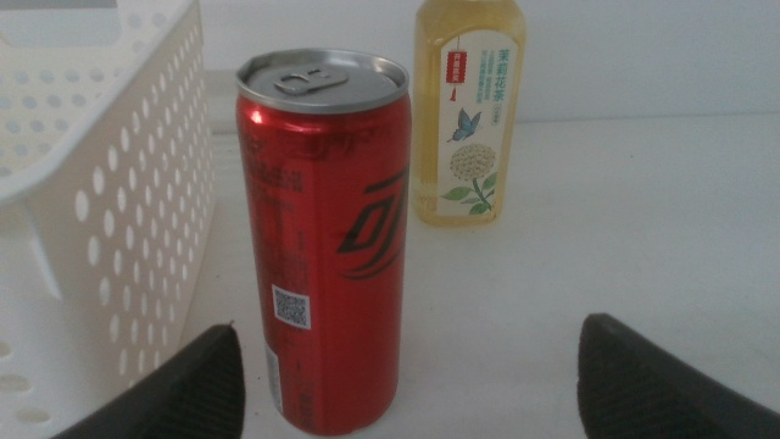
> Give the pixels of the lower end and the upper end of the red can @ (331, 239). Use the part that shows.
(336, 434) and (326, 49)
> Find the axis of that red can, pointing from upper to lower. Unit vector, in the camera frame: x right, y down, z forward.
x=-0.04, y=0.84, z=0.54
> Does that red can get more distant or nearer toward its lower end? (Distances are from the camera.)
More distant.
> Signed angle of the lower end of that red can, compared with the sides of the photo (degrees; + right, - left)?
1
